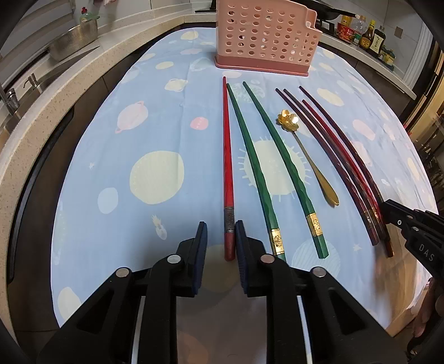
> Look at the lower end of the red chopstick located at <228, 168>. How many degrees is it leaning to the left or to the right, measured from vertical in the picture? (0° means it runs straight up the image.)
Right by 2°.
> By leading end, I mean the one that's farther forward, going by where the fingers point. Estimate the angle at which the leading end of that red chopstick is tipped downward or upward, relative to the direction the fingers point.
Up by 47°.
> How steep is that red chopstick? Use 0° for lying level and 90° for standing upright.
0°.
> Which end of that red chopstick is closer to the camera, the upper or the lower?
Lower.
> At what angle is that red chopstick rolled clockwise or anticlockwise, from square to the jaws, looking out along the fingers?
0°.
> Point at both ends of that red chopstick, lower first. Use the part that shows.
<230, 261> and <224, 76>
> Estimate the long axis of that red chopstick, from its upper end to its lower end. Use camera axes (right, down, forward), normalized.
(0.01, 0.89, -0.46)
